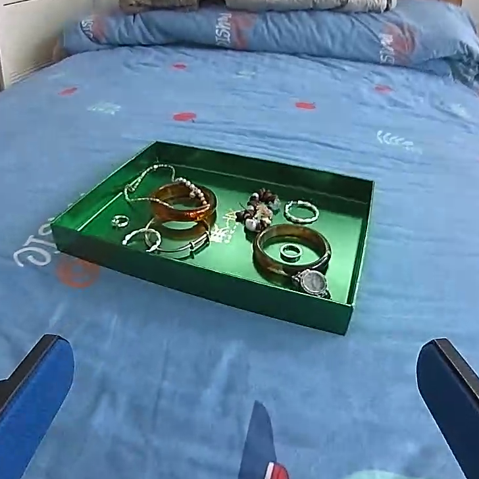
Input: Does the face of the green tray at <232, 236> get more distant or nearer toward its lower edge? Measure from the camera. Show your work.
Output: Normal (right, down, forward): [0.02, -0.79, -0.62]
Result: Nearer.
